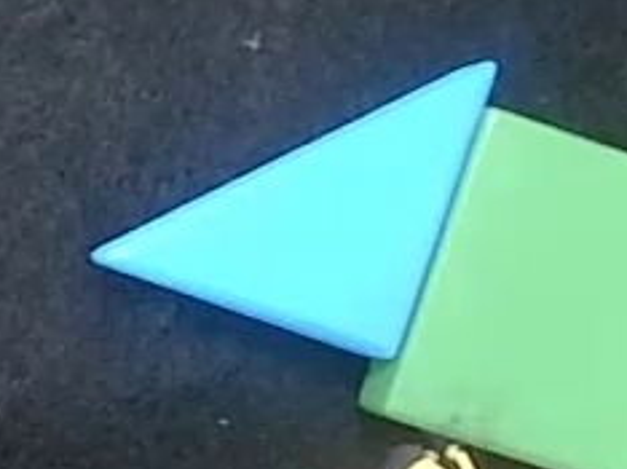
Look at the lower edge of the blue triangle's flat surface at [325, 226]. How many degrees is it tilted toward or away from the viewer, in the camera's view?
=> 0°
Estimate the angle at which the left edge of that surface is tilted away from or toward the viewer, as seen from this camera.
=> Toward the viewer by 21°
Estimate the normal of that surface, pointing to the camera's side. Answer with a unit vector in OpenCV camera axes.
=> [0.34, 0.01, -0.94]
